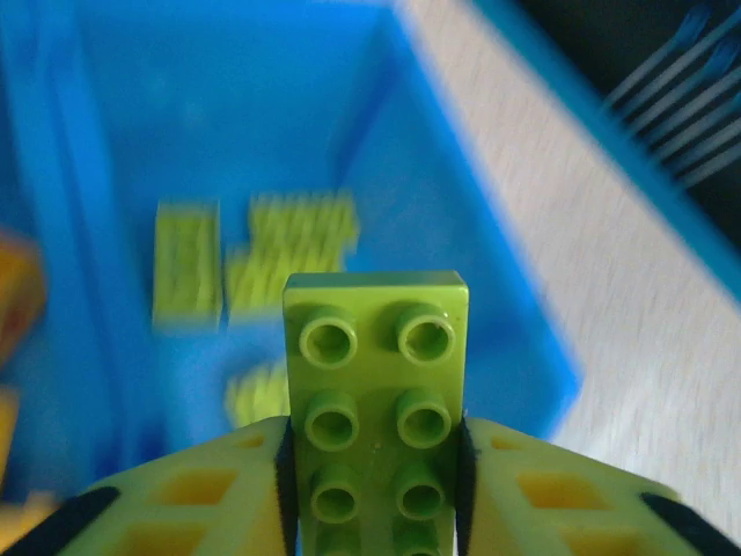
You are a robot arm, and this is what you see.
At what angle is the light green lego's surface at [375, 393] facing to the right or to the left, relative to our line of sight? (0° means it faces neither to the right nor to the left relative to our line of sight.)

2 deg to the right

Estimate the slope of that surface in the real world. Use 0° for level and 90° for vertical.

41 deg

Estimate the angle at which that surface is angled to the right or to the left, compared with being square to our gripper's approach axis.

3 deg to the right

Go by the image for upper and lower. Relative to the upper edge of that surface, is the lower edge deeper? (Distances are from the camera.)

yes

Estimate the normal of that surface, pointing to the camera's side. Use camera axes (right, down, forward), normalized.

(0.03, 0.23, -0.97)

